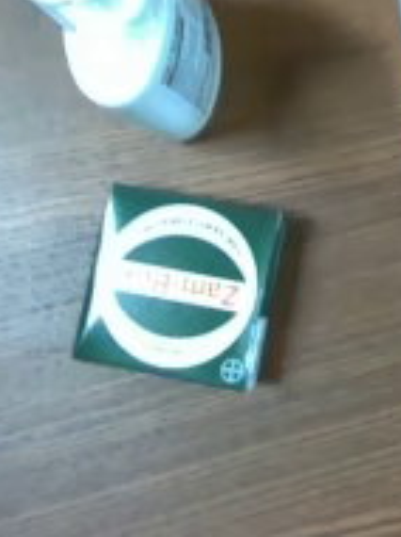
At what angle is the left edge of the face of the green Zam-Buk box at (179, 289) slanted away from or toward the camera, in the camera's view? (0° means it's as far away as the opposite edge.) 12 degrees away from the camera
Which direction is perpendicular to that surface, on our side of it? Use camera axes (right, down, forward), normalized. (-0.19, -0.01, -0.98)
